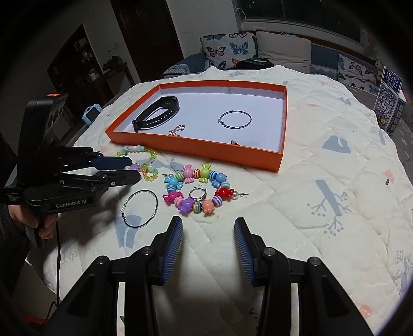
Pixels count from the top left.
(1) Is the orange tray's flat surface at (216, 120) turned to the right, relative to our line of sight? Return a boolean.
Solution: False
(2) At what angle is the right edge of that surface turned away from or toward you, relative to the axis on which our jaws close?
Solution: Toward by 11°.
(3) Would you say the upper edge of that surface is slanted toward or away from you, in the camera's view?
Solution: Away.
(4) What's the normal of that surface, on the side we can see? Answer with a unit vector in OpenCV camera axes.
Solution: x=-0.18, y=-0.62, z=-0.76
